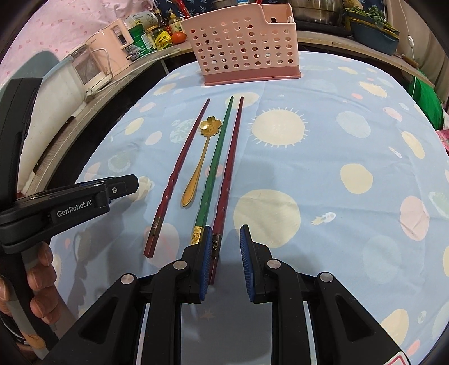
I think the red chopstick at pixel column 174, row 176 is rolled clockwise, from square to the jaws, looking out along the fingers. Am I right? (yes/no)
Yes.
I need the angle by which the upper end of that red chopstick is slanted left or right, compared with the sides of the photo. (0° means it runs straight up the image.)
21 deg right.
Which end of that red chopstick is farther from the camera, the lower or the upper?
The upper end.
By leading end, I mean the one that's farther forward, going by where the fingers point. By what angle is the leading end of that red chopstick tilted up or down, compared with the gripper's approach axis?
46 deg up.
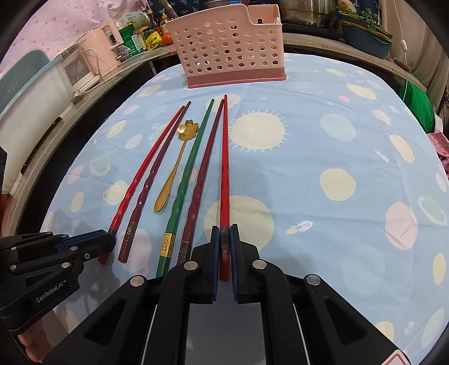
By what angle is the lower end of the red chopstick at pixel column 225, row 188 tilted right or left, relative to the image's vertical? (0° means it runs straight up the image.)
0 deg.
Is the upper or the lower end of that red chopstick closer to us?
The lower end.
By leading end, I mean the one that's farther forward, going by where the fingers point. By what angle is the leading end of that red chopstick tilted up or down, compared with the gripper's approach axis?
42 deg up.
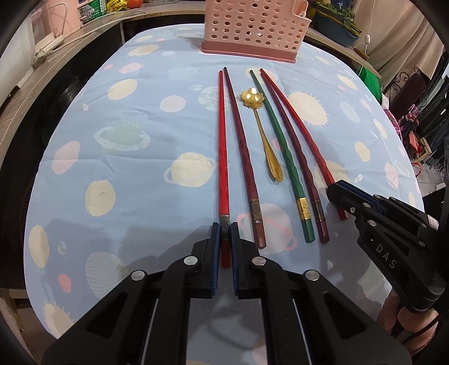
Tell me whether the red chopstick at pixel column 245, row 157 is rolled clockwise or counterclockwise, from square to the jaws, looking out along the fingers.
Counterclockwise.
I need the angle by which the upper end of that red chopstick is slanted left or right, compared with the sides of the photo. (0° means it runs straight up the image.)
11 deg left.
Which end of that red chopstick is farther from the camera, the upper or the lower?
The upper end.
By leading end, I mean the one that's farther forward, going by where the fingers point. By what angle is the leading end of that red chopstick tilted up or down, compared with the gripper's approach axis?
52 deg up.
